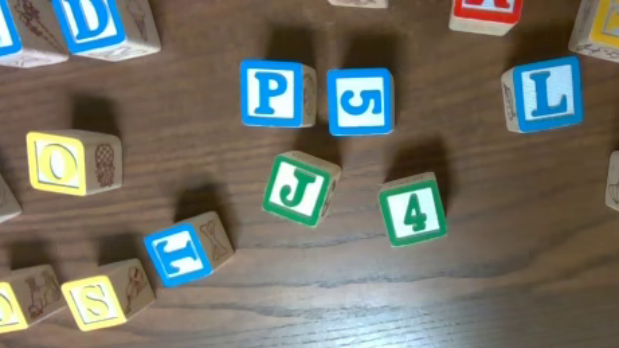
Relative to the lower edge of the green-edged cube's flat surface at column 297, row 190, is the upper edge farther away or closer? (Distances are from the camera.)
Closer.
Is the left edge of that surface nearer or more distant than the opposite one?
More distant.
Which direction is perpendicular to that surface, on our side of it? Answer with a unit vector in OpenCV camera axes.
[-0.25, 0.12, -0.96]
